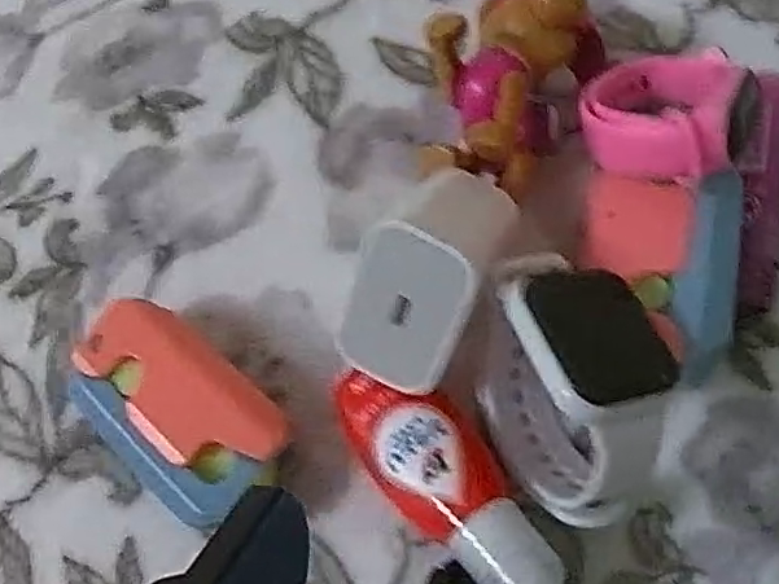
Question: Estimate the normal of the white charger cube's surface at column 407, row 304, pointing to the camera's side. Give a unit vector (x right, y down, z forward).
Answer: (-0.39, 0.41, -0.82)

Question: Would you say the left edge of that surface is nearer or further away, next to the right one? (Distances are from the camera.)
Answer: Further away.

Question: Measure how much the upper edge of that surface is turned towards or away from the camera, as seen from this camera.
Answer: Towards the camera by 27 degrees.

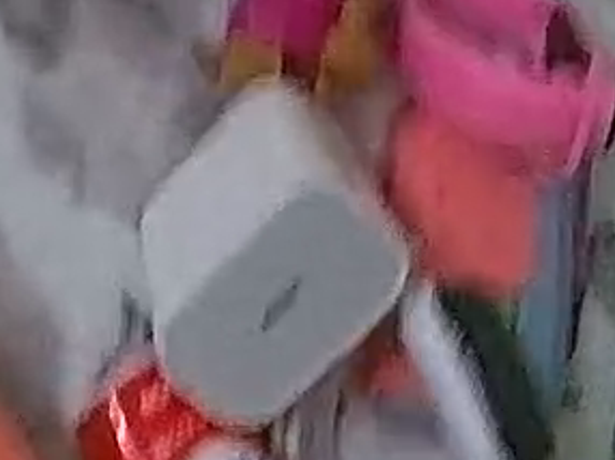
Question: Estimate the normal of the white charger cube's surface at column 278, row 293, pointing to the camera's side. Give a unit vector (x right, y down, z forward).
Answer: (0.17, 0.42, -0.89)

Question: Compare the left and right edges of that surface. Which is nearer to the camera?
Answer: The left edge.

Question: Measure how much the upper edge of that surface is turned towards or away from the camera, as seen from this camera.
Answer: Towards the camera by 28 degrees.

